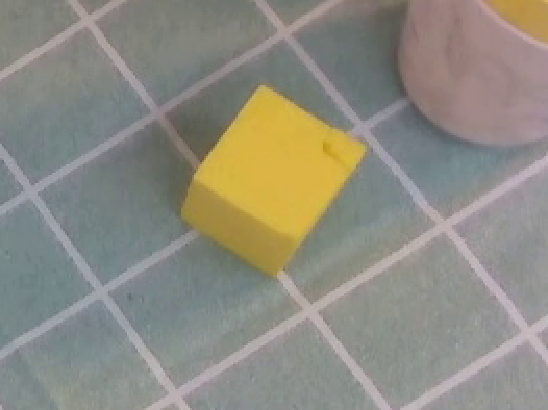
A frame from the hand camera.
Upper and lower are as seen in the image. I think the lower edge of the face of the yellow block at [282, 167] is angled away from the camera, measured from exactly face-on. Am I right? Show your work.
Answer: Normal (right, down, forward): (0.15, -0.31, -0.94)
Result: nope
